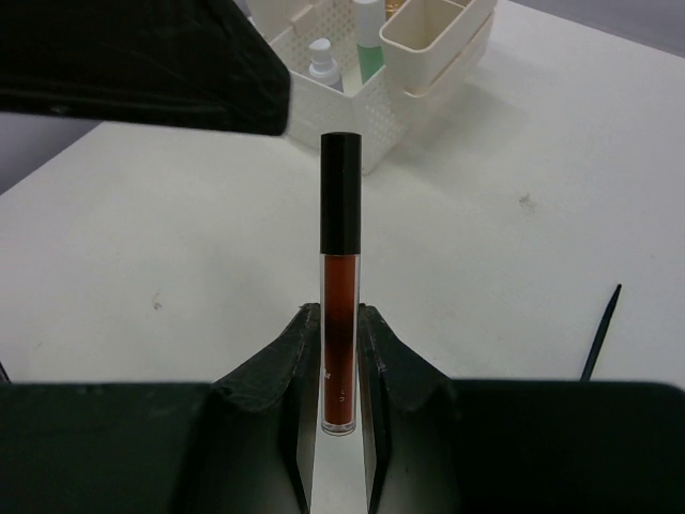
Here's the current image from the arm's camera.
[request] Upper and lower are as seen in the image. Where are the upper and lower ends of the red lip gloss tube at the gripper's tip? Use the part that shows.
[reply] (338, 133) and (340, 435)
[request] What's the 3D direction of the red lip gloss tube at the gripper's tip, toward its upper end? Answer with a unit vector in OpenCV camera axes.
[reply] x=-0.01, y=-0.99, z=-0.16
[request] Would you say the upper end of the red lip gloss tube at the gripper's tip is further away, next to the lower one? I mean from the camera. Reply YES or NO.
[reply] NO
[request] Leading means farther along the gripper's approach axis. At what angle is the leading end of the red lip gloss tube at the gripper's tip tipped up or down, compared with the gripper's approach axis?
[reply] up by 50 degrees
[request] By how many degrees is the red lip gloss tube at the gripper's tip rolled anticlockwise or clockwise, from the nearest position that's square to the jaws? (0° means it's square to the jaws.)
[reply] 0 degrees
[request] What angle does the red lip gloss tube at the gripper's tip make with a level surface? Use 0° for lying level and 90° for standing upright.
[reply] 38 degrees
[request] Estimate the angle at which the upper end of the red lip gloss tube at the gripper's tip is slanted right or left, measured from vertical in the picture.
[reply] 0 degrees
